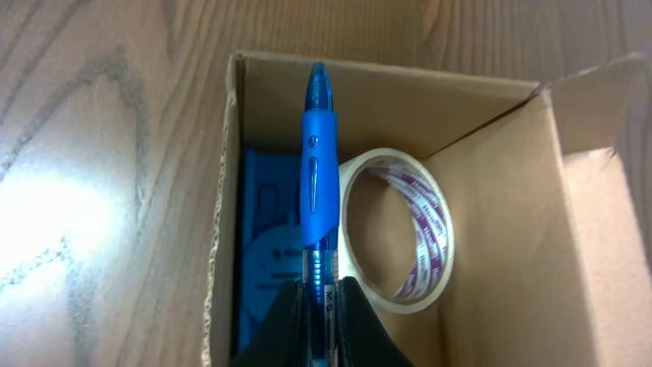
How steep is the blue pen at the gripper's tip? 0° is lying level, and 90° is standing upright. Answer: 4 deg
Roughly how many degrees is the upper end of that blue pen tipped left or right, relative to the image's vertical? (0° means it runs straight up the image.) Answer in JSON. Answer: {"direction": "left", "degrees": 1}
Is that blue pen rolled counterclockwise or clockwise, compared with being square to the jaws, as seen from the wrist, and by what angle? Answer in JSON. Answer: {"direction": "counterclockwise", "degrees": 1}
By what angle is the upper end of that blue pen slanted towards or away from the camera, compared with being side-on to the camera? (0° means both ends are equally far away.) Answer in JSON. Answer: {"direction": "away", "degrees": 7}
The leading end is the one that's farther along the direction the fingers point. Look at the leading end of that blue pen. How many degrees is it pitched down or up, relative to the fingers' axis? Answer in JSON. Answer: {"direction": "up", "degrees": 55}
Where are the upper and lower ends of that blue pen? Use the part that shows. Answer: (319, 63) and (321, 364)
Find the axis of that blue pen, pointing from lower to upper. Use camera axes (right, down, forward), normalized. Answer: x=-0.01, y=-0.99, z=0.17
